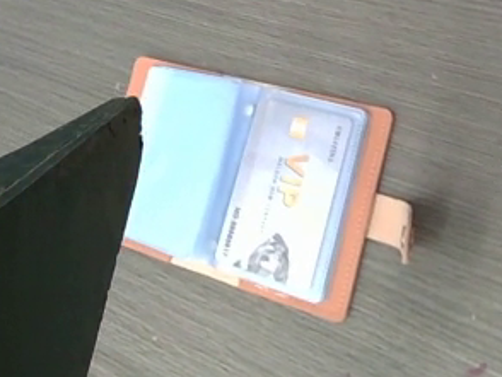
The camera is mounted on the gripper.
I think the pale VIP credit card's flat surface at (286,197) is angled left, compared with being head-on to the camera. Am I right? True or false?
true
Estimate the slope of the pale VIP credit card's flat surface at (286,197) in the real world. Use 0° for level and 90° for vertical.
1 deg
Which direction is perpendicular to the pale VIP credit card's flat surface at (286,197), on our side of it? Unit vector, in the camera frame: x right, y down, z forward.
[-0.45, -0.06, -0.89]
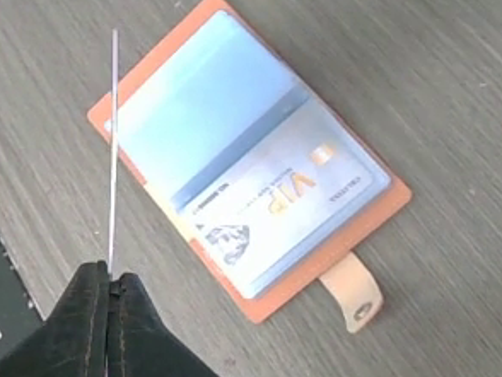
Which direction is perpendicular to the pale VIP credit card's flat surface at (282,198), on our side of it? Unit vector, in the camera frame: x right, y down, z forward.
[-0.20, -0.14, -0.97]
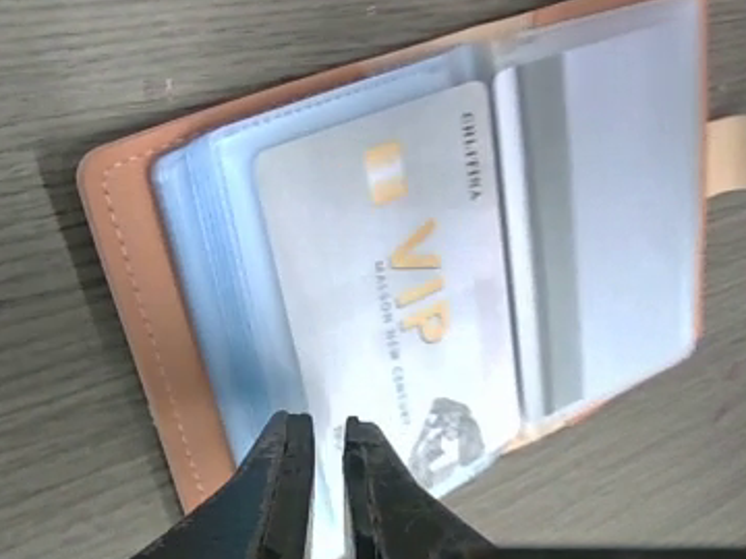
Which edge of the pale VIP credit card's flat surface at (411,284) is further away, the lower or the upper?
lower
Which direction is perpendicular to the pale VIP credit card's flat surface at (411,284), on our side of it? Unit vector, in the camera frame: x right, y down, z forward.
[0.56, 0.22, -0.80]
